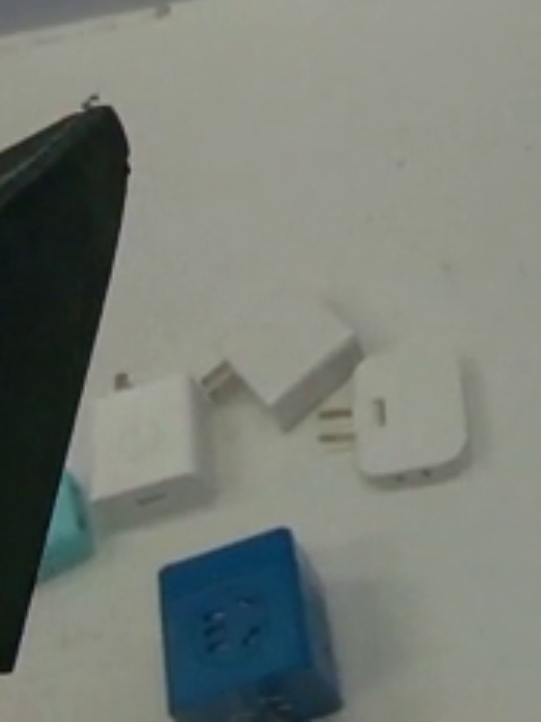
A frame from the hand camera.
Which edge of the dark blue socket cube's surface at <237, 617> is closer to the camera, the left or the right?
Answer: right
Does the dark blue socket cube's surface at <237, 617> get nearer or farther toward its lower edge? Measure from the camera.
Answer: nearer
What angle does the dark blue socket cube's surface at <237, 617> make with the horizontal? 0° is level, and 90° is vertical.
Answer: 3°
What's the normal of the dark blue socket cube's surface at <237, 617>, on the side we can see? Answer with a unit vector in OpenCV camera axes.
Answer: [-0.32, -0.48, -0.82]
